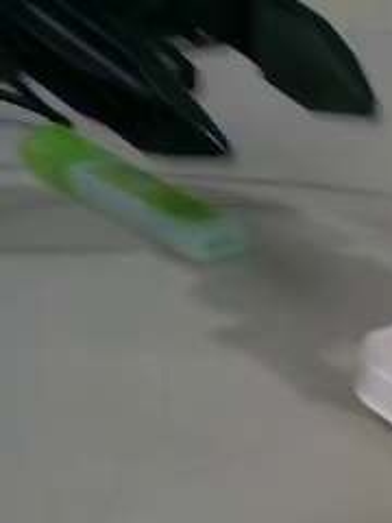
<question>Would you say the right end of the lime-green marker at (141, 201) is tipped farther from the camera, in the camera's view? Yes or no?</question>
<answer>No</answer>
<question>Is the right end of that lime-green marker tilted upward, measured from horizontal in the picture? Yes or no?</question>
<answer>No</answer>
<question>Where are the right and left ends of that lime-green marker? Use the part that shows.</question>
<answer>(243, 253) and (22, 139)</answer>
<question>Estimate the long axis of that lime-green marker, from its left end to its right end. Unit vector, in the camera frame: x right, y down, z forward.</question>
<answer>x=0.63, y=0.33, z=-0.70</answer>
